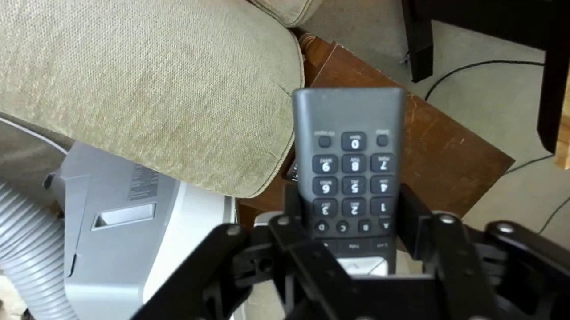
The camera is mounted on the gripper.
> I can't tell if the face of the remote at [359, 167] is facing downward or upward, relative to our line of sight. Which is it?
down
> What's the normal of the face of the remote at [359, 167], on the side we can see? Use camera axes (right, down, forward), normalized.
x=0.01, y=0.21, z=-0.98
